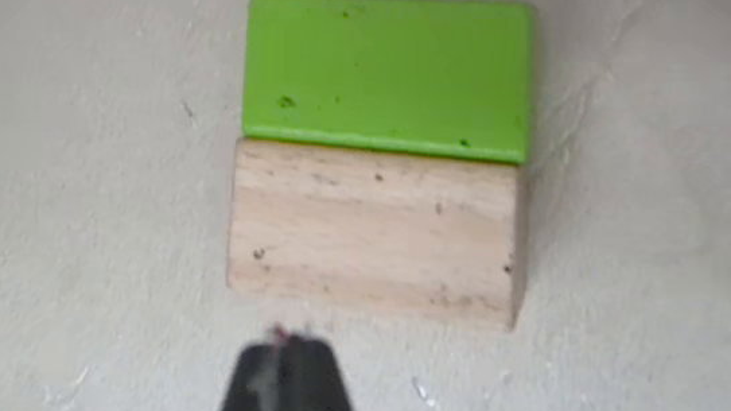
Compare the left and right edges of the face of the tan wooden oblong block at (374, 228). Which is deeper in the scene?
the left edge
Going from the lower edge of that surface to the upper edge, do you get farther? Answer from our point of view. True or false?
false
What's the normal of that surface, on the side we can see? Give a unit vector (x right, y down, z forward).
x=-0.23, y=0.12, z=-0.97
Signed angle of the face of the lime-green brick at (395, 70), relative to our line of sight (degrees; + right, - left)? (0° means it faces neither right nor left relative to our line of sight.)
-11
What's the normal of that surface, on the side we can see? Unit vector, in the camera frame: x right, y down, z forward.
x=-0.23, y=0.12, z=-0.97
